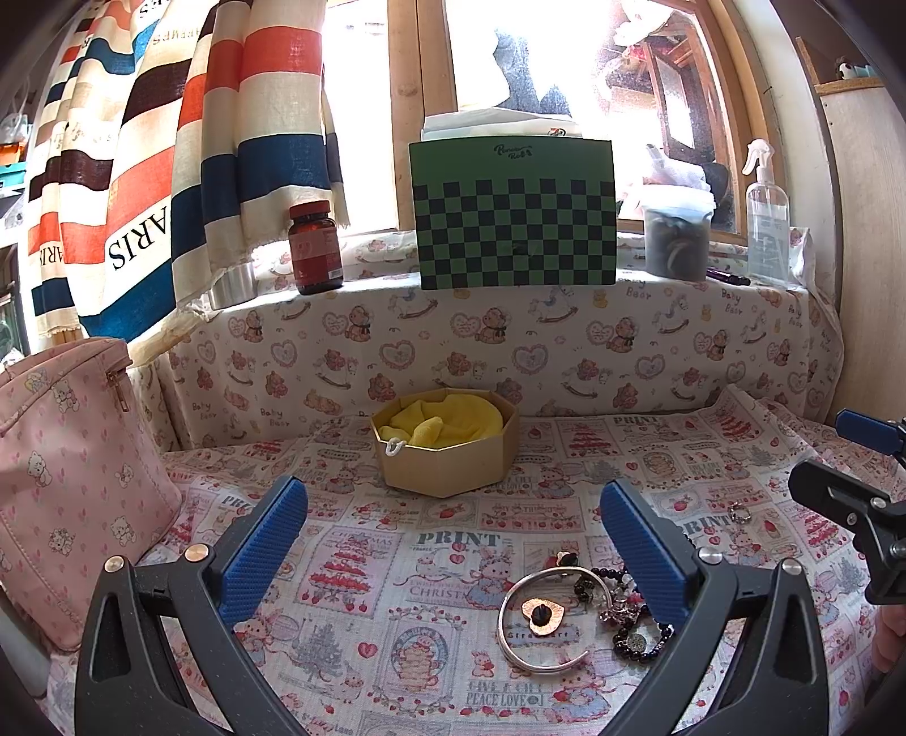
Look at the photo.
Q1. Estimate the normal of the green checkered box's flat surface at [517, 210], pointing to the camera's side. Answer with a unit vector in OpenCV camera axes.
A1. x=-0.08, y=0.42, z=-0.90

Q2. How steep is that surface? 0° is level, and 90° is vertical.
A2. 85°.

